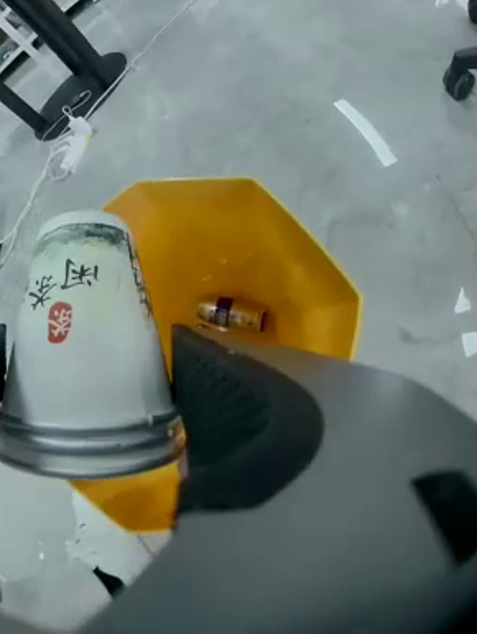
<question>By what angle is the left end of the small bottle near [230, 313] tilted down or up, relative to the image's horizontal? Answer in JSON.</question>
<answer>{"direction": "up", "degrees": 10}</answer>
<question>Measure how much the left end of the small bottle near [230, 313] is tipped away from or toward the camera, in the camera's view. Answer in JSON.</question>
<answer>{"direction": "away", "degrees": 9}</answer>
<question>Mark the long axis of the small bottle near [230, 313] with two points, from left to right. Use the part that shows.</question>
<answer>[197, 307] and [265, 319]</answer>
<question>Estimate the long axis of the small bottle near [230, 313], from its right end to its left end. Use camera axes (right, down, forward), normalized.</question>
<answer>[-0.98, -0.17, 0.12]</answer>
